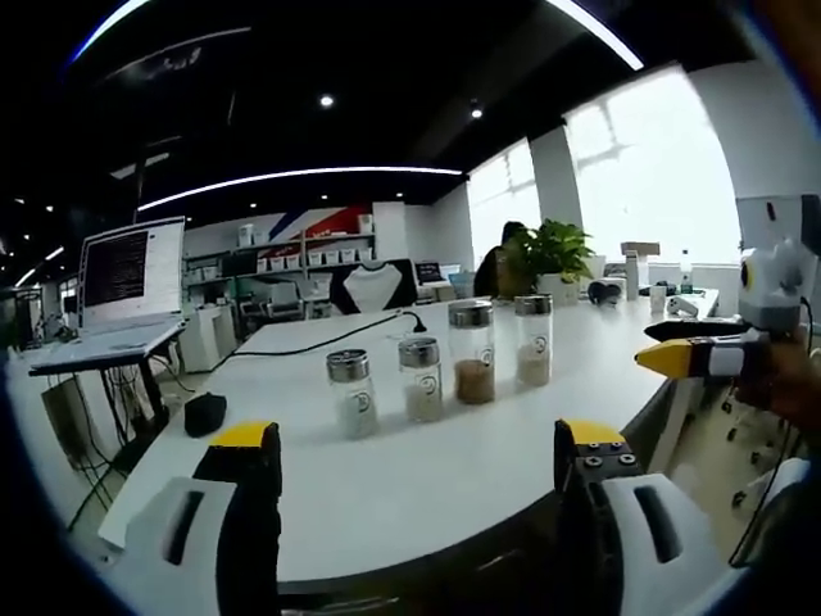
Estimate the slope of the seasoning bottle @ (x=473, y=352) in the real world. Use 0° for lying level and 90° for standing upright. 86°
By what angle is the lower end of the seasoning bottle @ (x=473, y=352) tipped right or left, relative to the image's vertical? right by 5°
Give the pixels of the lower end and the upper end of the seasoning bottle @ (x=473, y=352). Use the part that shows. (x=477, y=403) and (x=468, y=300)
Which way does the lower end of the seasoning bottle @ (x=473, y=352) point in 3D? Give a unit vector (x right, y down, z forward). (0.13, 0.99, 0.07)
